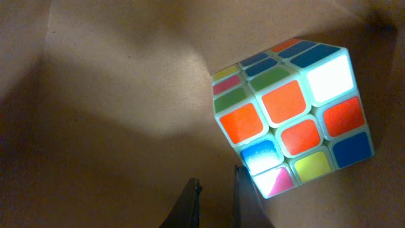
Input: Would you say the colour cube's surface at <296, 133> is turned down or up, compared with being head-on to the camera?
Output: down
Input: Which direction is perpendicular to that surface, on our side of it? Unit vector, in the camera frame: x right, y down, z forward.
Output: x=-0.01, y=0.45, z=-0.89
